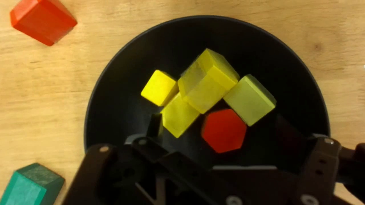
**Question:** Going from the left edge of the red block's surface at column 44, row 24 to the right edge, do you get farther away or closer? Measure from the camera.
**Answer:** Farther away.

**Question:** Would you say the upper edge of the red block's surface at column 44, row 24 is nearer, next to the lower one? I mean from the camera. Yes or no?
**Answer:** Yes.

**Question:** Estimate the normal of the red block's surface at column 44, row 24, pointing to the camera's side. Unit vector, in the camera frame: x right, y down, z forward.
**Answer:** x=0.54, y=0.78, z=-0.31

